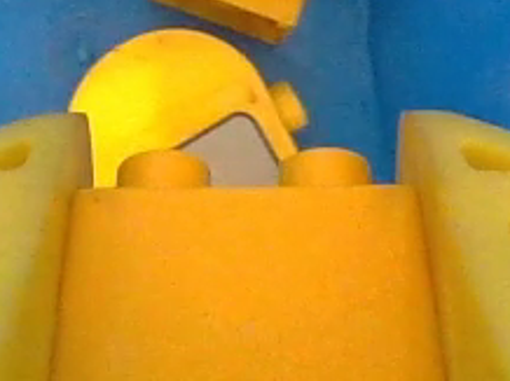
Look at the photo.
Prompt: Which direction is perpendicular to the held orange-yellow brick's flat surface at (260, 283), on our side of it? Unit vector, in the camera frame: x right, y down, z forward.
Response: x=0.03, y=-0.32, z=-0.95

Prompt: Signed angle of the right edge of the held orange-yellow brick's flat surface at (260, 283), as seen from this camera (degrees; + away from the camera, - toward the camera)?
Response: 2

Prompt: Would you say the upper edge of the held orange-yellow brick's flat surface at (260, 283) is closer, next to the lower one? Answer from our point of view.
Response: nope

